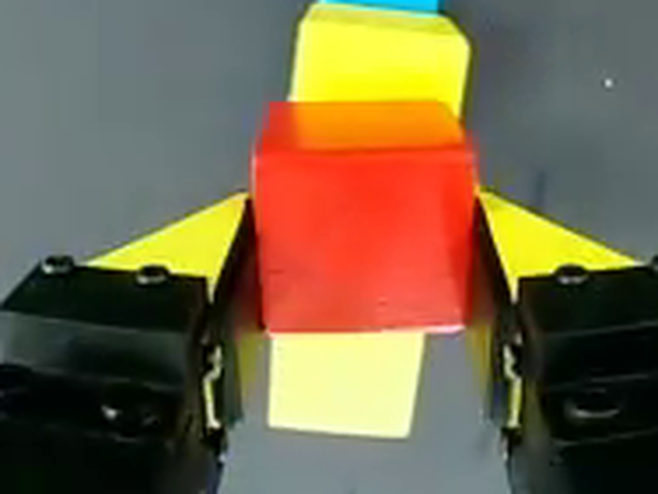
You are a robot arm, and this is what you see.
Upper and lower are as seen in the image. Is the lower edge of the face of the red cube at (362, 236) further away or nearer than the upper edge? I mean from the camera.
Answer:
Further away
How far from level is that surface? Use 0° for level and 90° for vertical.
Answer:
4 degrees
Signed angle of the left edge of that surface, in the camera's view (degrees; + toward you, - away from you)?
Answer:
2
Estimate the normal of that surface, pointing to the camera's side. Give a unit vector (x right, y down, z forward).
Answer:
x=-0.01, y=0.44, z=-0.90
